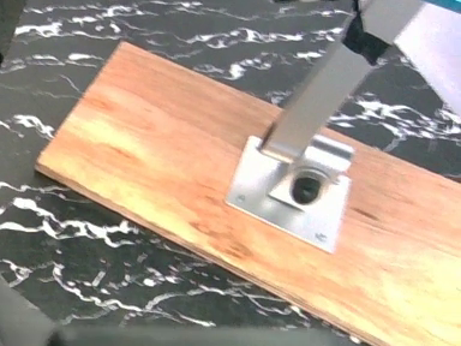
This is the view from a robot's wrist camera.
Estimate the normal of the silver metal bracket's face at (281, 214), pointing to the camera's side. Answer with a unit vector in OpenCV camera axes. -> (0.42, -0.57, -0.71)
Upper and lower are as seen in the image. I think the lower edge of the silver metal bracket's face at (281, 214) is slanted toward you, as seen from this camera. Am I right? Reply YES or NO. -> YES
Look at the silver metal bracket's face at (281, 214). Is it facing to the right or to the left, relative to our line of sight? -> Right
